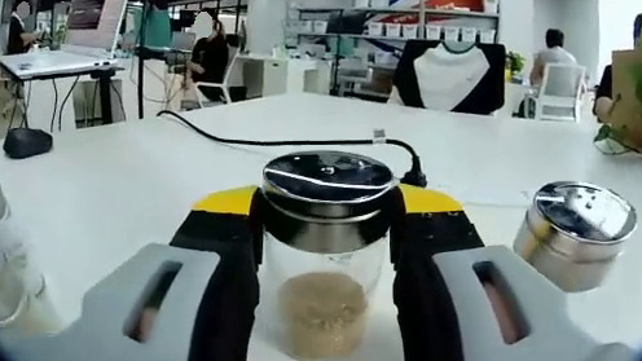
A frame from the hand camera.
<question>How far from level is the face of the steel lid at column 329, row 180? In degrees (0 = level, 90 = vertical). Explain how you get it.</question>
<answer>Normal (right, down, forward): [0.02, -0.85, -0.52]
Up: [0.07, -0.88, -0.48]
Result: 4°</answer>
